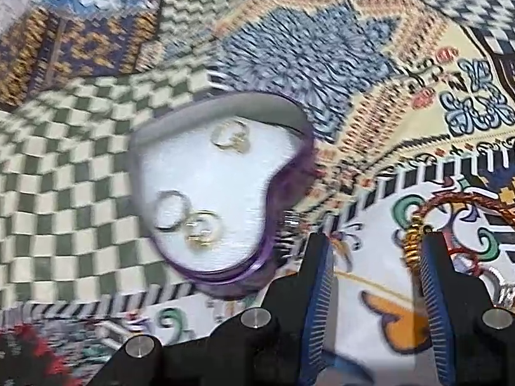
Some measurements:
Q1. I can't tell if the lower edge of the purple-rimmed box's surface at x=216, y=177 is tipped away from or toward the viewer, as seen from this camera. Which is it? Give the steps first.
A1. Normal (right, down, forward): x=-0.22, y=-0.50, z=-0.84
Result: Toward the viewer.

